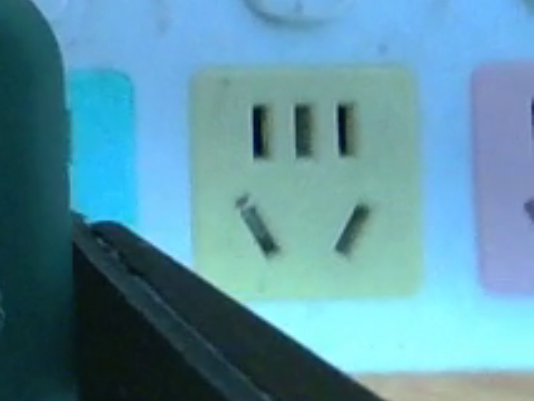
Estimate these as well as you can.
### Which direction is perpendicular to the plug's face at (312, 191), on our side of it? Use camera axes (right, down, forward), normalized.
x=0.49, y=0.19, z=-0.85

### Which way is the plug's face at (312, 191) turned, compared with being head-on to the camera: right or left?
right

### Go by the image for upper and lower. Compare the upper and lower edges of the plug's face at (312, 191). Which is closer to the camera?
upper

